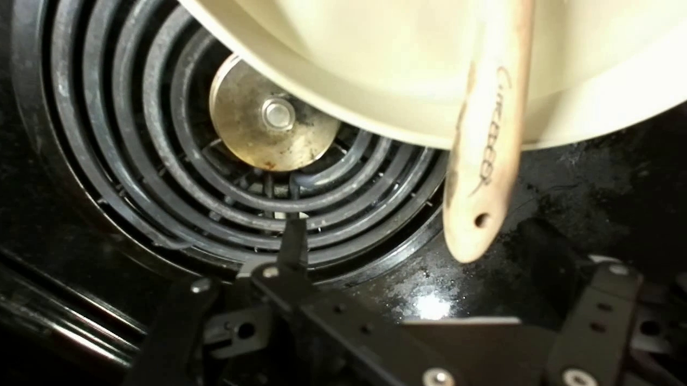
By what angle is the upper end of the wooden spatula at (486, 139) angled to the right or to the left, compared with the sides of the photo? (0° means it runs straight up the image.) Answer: Right by 10 degrees
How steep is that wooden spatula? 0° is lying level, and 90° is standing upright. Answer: 12 degrees
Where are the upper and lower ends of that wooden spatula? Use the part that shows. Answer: (509, 0) and (465, 262)
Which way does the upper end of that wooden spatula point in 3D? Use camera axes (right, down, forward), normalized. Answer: [0.07, -0.96, -0.27]
